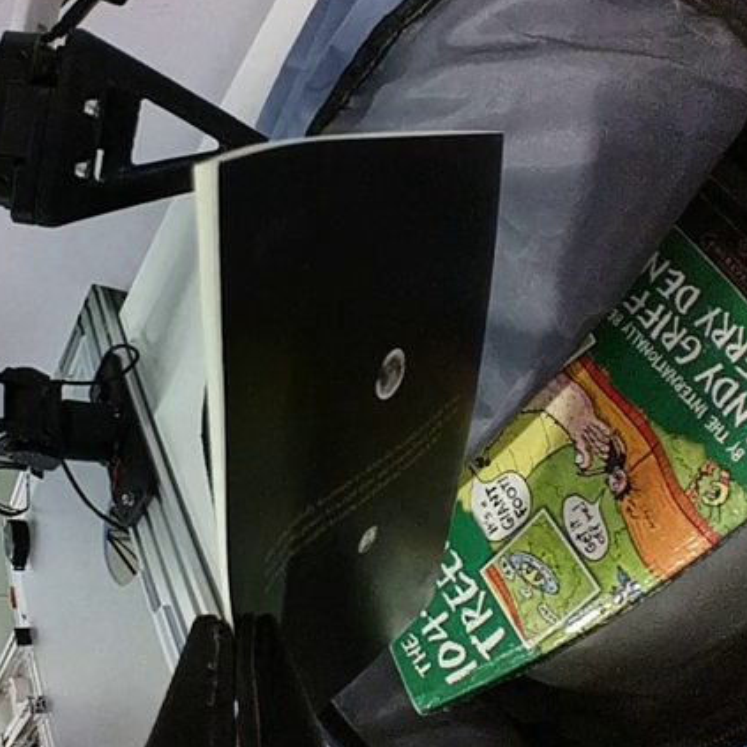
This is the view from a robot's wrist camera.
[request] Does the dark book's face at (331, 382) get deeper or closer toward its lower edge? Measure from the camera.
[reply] Deeper
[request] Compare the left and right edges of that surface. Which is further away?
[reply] The right edge
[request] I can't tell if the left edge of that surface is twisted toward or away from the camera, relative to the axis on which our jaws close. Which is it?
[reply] Toward the camera
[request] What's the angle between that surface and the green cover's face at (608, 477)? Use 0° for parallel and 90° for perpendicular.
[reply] 69 degrees
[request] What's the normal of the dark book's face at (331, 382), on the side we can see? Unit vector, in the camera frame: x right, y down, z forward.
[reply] x=0.84, y=0.29, z=-0.45
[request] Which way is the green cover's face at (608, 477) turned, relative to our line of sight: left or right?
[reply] Left
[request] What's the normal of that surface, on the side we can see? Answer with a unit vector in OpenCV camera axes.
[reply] x=-0.73, y=-0.14, z=-0.67
